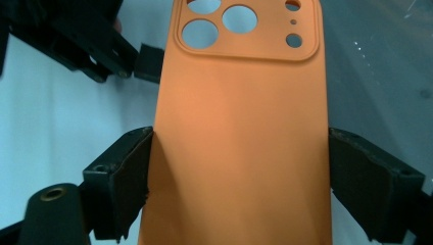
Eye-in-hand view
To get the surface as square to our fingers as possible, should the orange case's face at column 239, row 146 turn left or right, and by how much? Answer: Turn it right by 2°
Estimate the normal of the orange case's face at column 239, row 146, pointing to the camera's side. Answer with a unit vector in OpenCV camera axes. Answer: x=-0.02, y=-0.18, z=-0.98
